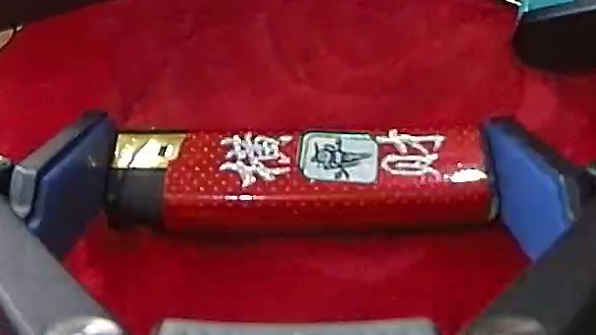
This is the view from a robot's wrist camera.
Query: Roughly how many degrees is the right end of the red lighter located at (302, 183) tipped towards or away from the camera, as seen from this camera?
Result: towards by 2 deg
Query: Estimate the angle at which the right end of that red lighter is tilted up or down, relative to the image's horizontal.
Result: down by 1 deg
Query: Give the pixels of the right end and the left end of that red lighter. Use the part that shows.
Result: (495, 180) and (108, 174)
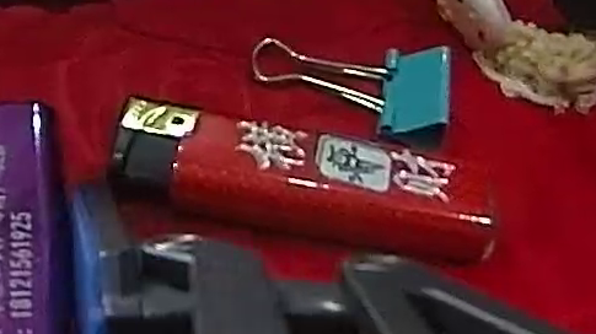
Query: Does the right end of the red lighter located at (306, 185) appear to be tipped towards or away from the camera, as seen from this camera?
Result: away
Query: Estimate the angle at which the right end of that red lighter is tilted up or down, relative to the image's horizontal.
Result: down by 12 deg
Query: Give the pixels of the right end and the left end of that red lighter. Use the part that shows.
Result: (499, 222) and (113, 142)
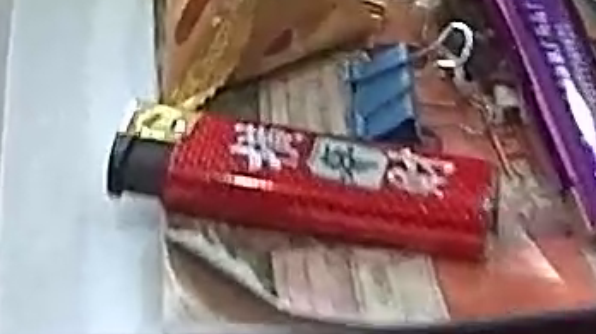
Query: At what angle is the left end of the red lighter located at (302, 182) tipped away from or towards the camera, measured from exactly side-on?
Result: away by 3 deg
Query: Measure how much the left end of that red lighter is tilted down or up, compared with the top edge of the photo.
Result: up by 11 deg
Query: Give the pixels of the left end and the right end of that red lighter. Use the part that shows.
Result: (112, 145) and (493, 216)
